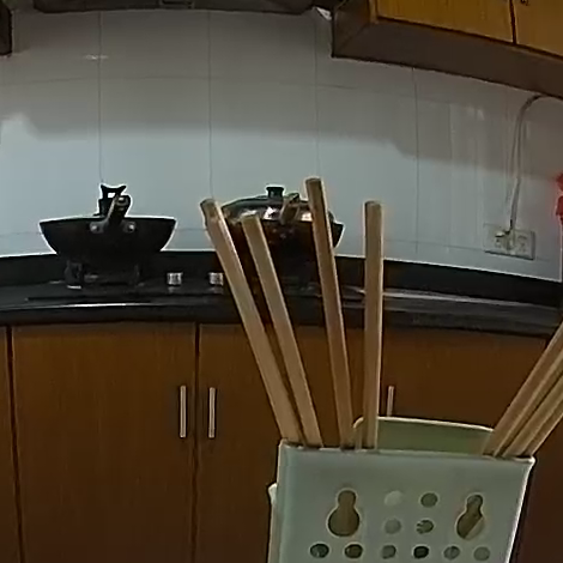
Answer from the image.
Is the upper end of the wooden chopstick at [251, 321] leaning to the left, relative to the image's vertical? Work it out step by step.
Ends: upper [205, 199]; lower [294, 444]
Result: yep
